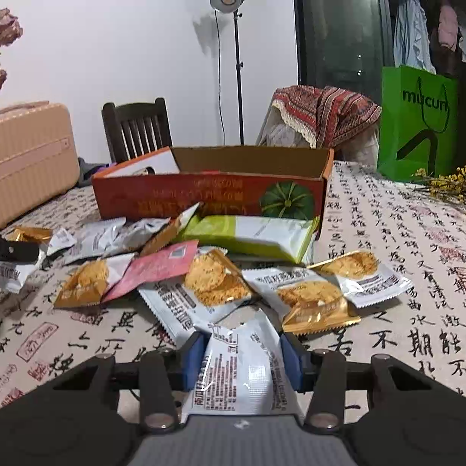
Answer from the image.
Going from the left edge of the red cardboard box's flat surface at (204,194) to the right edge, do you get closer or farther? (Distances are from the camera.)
closer
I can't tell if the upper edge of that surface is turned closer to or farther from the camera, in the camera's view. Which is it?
closer
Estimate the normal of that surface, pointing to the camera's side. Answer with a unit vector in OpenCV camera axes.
x=-0.34, y=0.47, z=-0.82
